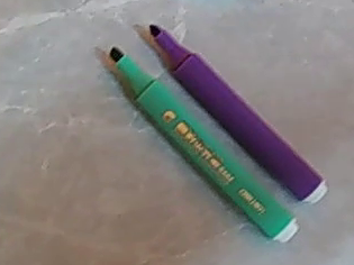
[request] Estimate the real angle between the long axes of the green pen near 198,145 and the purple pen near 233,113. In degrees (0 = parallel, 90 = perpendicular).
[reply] 2 degrees
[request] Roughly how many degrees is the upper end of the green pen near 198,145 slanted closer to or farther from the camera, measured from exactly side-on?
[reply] 0 degrees
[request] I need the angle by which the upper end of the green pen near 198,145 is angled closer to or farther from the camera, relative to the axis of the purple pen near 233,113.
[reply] closer by 2 degrees
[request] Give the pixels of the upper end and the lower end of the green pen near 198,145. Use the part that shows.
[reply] 109,51 and 290,238
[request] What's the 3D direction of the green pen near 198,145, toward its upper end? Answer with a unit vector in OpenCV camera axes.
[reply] x=-0.70, y=-0.71, z=0.04
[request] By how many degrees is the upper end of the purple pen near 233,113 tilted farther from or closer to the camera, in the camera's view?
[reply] farther by 2 degrees
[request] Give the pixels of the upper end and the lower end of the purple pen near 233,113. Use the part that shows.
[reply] 149,27 and 319,199
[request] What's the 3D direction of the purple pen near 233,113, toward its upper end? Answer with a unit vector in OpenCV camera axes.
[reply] x=-0.71, y=-0.70, z=0.08
